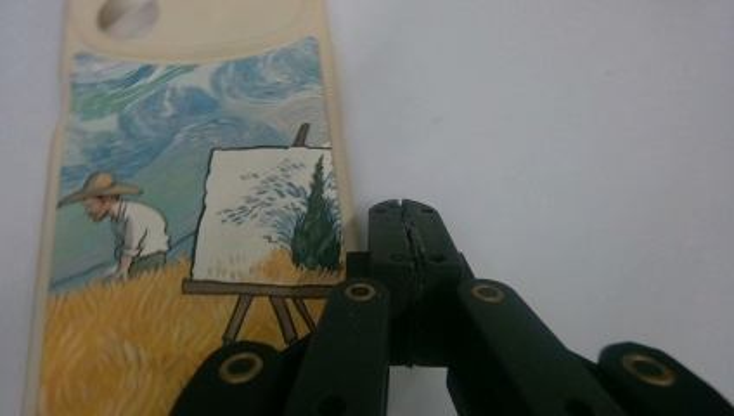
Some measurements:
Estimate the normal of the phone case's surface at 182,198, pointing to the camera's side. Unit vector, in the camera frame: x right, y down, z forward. x=0.09, y=-0.31, z=-0.95
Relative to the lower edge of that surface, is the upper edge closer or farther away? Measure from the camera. farther away
